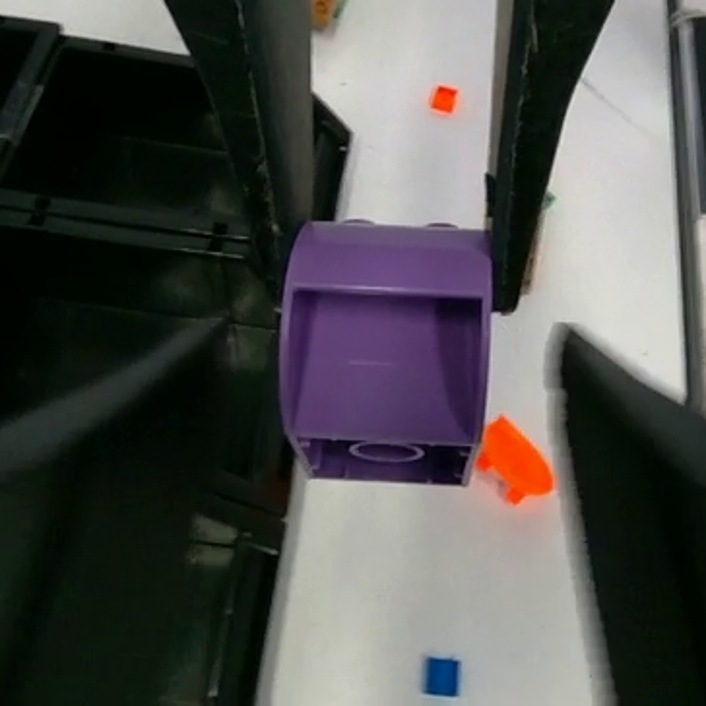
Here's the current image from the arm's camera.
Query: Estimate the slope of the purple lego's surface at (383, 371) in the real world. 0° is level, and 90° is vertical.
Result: 26 deg
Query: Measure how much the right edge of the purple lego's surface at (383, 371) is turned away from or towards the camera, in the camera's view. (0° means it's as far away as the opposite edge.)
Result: towards by 5 deg
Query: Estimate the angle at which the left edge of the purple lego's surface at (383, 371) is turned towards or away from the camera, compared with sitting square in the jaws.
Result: away by 2 deg
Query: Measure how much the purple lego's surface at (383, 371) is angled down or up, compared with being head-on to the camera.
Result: down by 2 deg
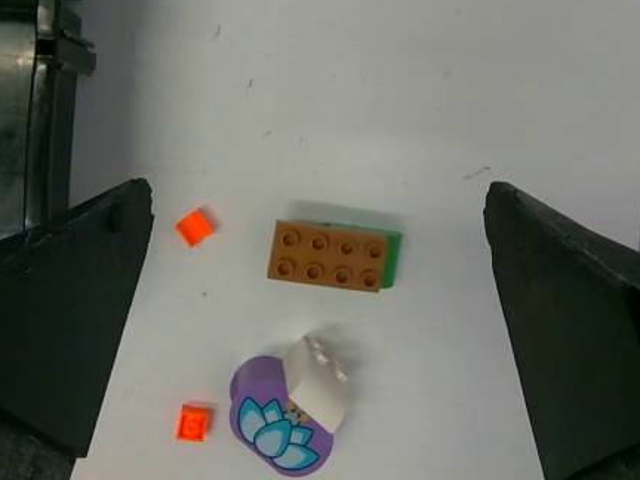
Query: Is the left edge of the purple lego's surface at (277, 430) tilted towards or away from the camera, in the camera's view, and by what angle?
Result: towards by 6 deg
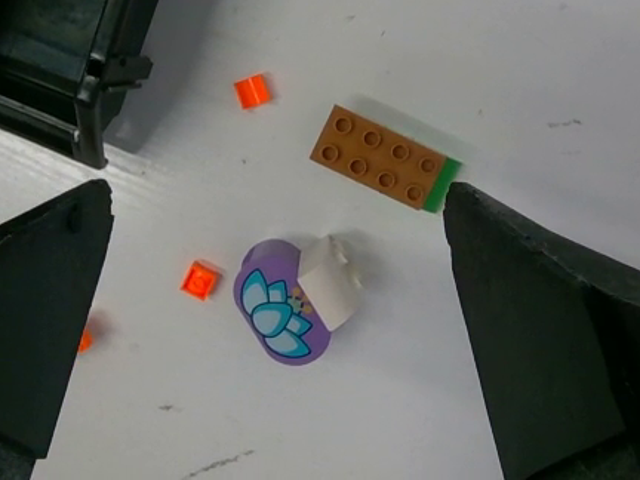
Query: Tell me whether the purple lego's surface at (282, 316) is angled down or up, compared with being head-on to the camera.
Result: down
